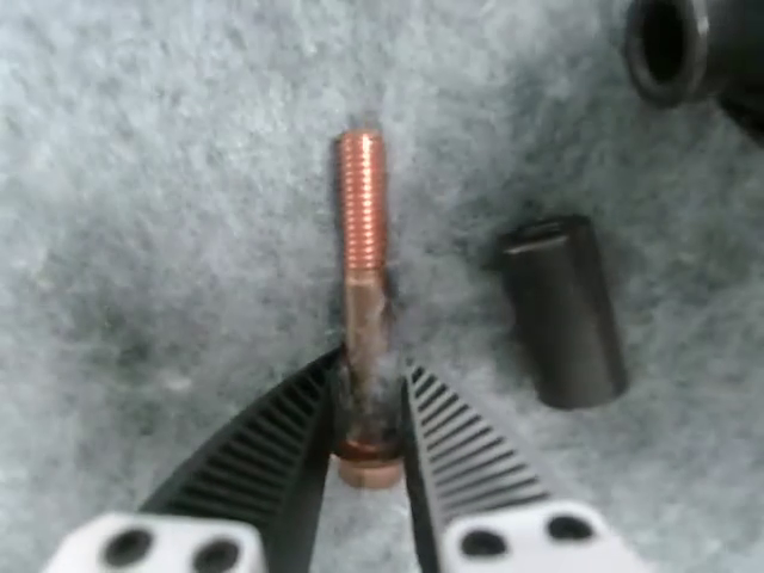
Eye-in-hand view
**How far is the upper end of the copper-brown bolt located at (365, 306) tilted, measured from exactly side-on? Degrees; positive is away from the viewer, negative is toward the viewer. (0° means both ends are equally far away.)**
-8

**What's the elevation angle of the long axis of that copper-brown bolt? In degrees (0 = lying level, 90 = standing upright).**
10°

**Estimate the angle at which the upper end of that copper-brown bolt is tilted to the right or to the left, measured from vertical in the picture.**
1° to the left

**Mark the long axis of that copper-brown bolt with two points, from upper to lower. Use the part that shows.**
(363, 130) and (367, 487)

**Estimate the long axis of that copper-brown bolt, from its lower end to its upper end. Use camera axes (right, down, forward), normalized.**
x=-0.01, y=-1.00, z=-0.09

